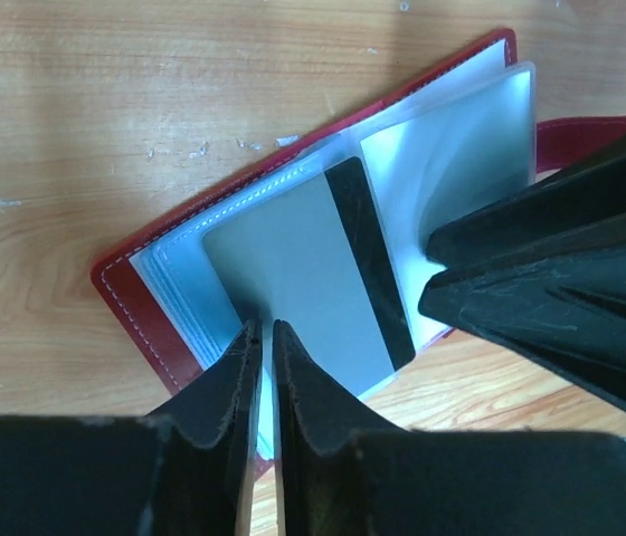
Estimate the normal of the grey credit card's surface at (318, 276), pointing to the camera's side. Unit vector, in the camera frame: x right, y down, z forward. x=0.47, y=0.28, z=-0.84
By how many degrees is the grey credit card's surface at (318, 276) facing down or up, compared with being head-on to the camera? 20 degrees down
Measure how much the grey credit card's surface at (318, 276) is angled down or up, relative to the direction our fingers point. 33 degrees up
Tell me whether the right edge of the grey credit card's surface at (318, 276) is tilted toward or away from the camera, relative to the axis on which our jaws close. Away from the camera
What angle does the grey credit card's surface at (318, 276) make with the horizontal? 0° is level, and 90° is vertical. 5 degrees
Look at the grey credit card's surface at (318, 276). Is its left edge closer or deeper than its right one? Closer
